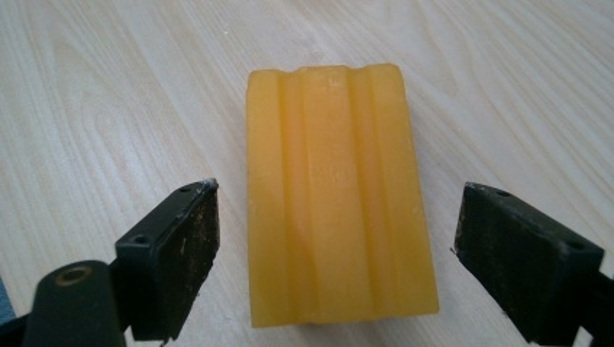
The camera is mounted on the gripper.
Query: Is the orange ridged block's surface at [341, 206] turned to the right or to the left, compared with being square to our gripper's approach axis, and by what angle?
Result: 0 degrees
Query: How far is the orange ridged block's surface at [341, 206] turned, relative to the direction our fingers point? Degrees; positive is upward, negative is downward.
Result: 31
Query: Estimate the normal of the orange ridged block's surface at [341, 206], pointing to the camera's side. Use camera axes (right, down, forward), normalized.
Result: (0.02, -0.23, -0.97)
